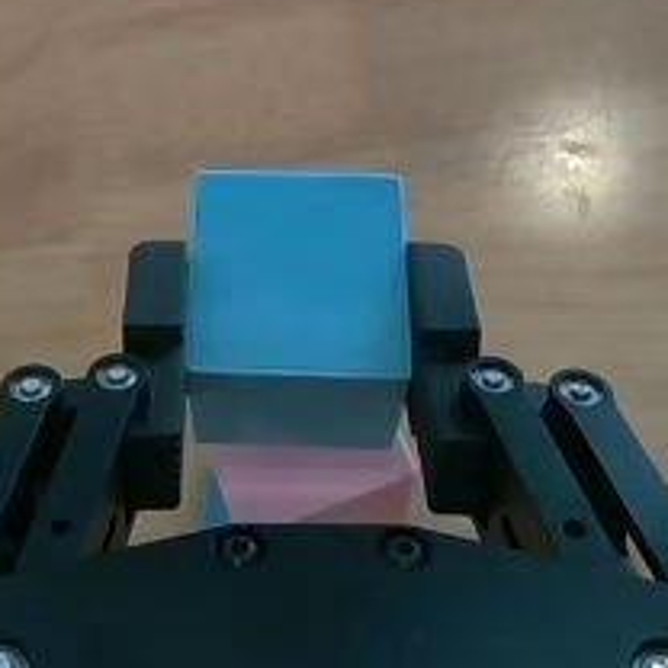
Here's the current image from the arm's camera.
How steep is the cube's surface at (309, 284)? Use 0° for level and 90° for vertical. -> 1 deg
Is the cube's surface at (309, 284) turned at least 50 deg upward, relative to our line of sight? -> no
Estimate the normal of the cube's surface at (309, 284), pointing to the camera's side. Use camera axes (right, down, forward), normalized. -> [0.02, -0.40, -0.92]
